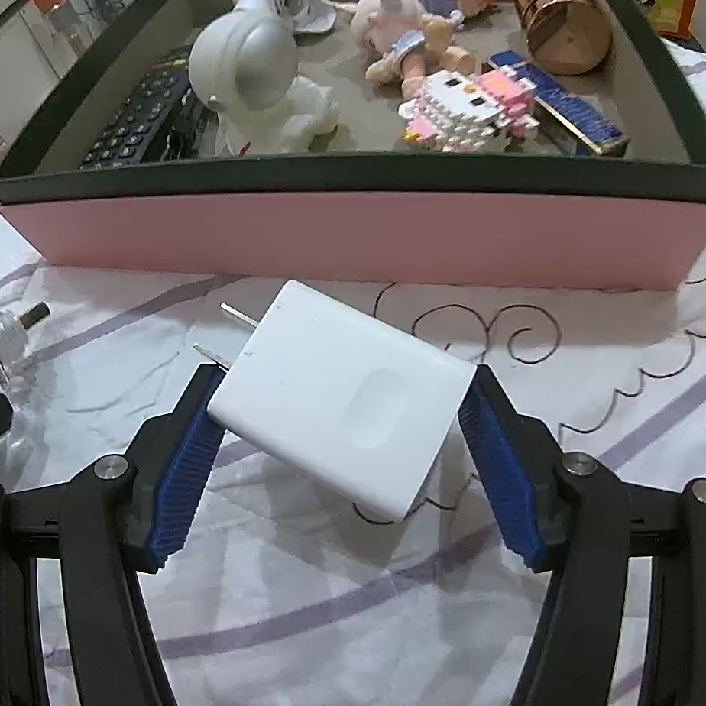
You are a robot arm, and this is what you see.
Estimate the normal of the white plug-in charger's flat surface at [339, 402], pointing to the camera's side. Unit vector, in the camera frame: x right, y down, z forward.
(-0.02, -0.27, -0.96)

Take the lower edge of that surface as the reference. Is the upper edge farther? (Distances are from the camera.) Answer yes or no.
yes

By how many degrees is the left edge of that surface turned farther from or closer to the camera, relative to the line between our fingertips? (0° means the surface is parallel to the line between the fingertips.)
3° farther

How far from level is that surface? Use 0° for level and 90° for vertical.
10°

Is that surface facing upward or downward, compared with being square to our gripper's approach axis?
up

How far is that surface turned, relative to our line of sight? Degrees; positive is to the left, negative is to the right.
3

